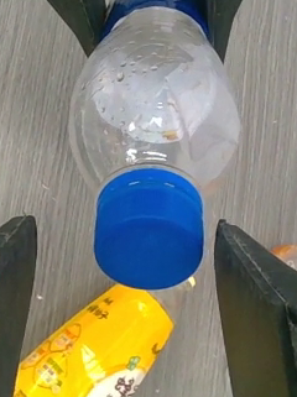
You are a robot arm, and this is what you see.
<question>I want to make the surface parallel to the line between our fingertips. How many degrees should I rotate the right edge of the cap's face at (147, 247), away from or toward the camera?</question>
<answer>Turn it 2 degrees toward the camera</answer>
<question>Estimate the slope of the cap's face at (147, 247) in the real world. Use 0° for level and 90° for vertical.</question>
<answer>38 degrees</answer>
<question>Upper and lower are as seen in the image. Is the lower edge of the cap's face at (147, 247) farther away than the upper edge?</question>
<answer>Yes</answer>
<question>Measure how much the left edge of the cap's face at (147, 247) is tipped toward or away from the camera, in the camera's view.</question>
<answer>4 degrees toward</answer>
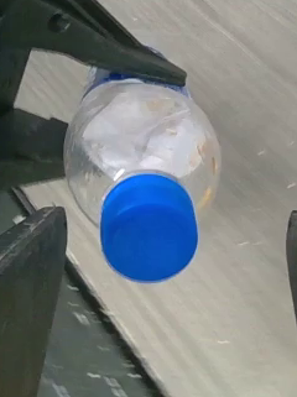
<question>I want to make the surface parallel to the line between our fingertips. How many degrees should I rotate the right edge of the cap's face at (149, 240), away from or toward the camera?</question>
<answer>Turn it 1 degree away from the camera</answer>
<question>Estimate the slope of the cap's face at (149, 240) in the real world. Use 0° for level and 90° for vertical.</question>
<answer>35 degrees</answer>
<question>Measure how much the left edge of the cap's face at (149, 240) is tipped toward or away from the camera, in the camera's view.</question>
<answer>5 degrees away</answer>
